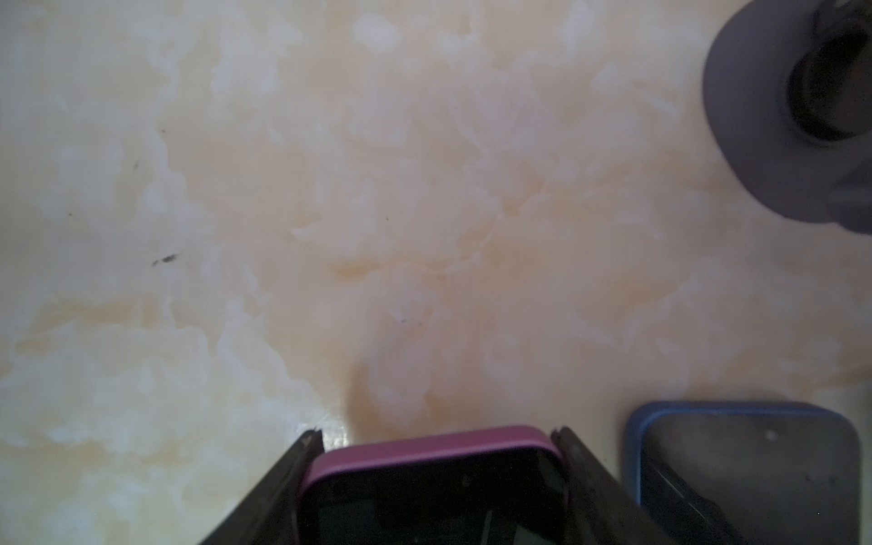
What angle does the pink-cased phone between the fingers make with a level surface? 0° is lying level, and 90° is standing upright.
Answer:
7°
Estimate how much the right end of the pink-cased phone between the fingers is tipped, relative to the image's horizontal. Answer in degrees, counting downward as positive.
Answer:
-8
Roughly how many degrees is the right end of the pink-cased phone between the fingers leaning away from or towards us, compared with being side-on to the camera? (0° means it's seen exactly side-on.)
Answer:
2° away from us
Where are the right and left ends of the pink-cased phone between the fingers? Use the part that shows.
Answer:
(555,431) and (300,466)
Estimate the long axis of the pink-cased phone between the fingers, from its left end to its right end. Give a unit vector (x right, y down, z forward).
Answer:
(0.99, -0.08, 0.10)
